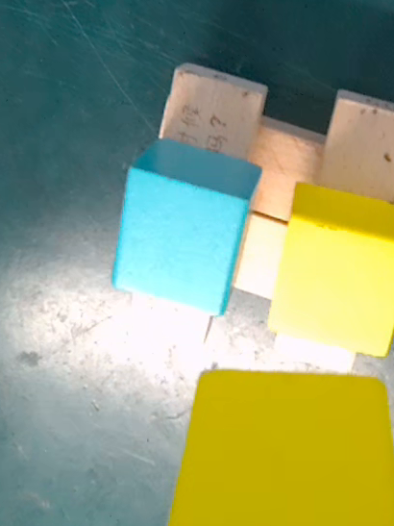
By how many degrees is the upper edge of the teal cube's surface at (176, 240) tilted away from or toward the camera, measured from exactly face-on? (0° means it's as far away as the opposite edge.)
19 degrees toward the camera.
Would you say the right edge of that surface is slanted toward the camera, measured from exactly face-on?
Yes.
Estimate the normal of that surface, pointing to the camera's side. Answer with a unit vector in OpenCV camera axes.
x=-0.13, y=0.35, z=-0.93
